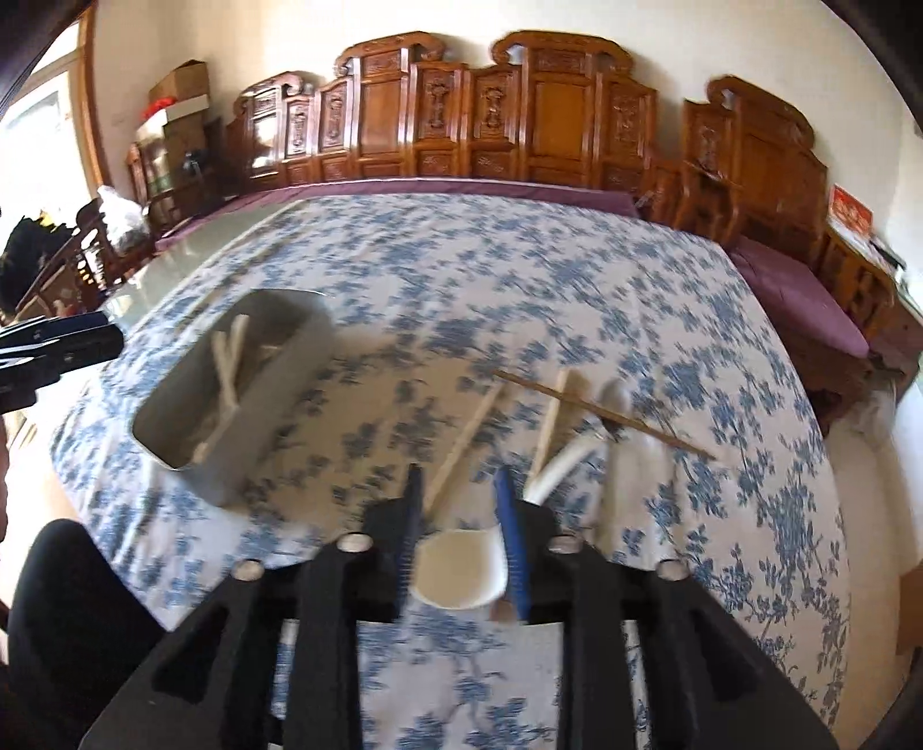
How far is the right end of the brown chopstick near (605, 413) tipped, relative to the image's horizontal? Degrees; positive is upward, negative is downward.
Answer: -22
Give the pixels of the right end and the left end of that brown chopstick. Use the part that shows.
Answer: (714, 458) and (493, 370)
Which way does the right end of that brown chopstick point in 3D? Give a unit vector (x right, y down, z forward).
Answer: (0.88, 0.34, -0.33)
